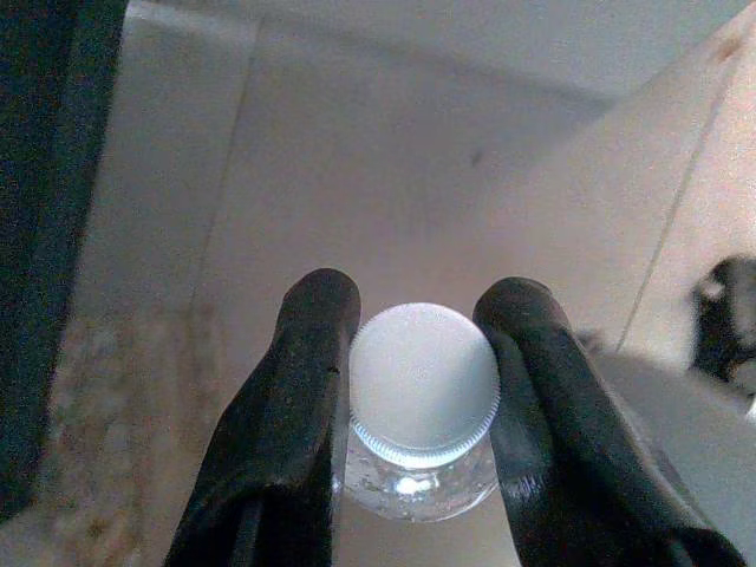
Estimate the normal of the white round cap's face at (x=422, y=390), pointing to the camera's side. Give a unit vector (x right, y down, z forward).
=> [-0.05, -0.19, -0.98]
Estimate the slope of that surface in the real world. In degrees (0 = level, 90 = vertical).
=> 15°.
